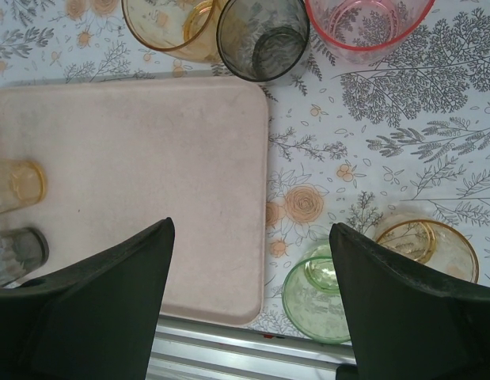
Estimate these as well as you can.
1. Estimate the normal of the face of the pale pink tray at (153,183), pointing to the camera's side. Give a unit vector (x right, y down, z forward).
x=-0.31, y=0.13, z=-0.94
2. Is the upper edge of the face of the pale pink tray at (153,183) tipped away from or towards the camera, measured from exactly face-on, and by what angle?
towards the camera by 8°
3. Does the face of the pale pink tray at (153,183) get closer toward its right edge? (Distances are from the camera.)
yes
